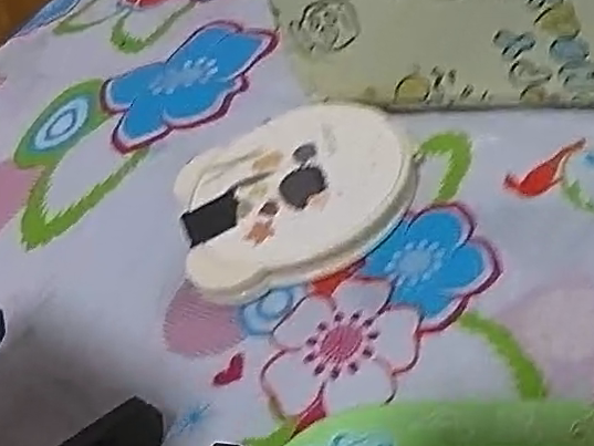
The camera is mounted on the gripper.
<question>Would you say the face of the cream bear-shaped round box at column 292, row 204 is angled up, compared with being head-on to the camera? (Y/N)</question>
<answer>Y</answer>
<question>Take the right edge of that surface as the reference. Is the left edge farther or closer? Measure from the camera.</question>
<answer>Farther.</answer>
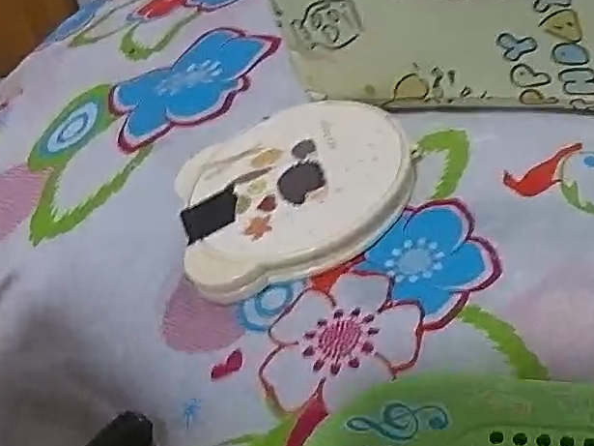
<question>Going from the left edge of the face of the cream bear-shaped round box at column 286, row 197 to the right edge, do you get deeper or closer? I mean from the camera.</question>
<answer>Closer.</answer>
